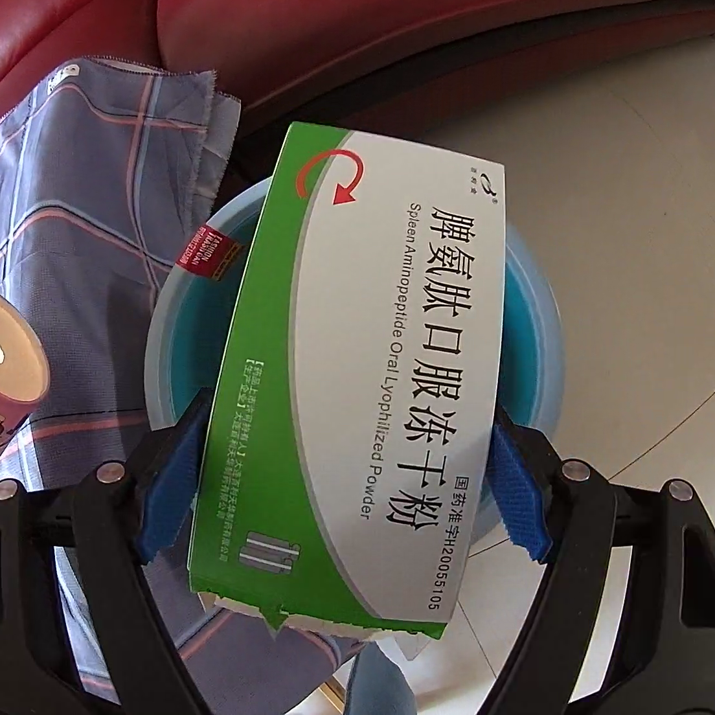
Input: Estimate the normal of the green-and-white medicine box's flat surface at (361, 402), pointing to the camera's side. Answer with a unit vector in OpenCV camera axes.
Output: [0.02, -0.14, -0.99]
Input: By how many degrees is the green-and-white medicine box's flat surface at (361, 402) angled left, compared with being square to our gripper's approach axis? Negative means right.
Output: 1
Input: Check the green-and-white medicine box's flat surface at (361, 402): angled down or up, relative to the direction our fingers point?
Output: Up
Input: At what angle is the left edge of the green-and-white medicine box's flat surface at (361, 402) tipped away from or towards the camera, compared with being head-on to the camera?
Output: Towards by 2°
